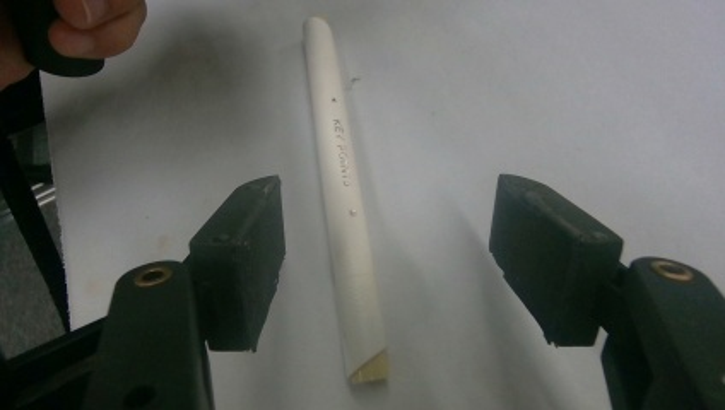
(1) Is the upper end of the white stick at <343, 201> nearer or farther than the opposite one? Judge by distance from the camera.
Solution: farther
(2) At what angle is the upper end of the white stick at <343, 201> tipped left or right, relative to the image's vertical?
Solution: 8 deg left
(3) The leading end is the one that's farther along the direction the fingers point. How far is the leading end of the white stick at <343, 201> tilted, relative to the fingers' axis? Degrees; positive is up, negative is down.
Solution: 46
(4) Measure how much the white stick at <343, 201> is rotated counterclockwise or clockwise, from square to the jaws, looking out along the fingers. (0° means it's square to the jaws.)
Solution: 11 deg counterclockwise
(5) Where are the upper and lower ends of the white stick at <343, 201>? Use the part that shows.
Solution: <318, 17> and <368, 381>
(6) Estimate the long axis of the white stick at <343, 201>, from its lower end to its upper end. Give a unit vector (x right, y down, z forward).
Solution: x=-0.14, y=-0.88, z=0.45
